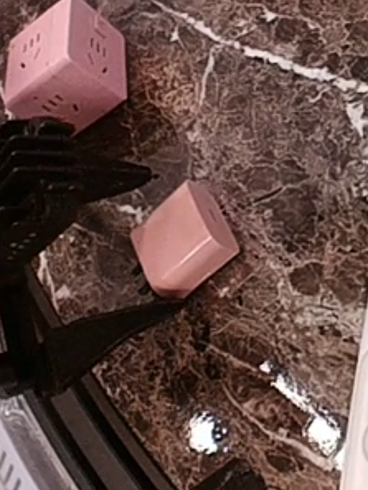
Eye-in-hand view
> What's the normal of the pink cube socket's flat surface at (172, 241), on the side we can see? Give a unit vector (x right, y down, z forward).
(-0.65, -0.19, -0.74)
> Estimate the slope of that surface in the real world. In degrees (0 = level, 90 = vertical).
4°
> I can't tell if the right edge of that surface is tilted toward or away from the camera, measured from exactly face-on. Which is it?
Toward
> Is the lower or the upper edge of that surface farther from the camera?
Upper
